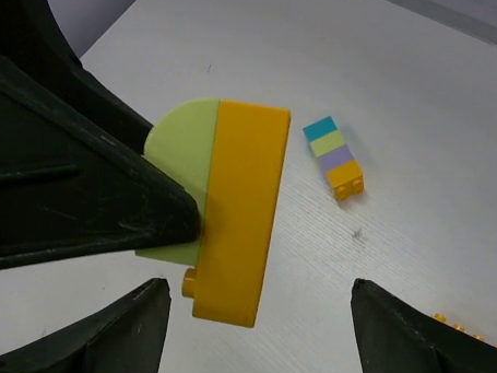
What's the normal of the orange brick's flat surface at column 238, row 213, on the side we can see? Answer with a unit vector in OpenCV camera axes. (-0.07, 0.06, -1.00)
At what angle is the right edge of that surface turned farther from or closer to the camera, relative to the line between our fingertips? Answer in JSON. {"direction": "closer", "degrees": 2}
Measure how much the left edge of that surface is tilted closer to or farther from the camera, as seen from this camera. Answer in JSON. {"direction": "farther", "degrees": 5}
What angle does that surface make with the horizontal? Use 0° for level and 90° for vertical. 31°
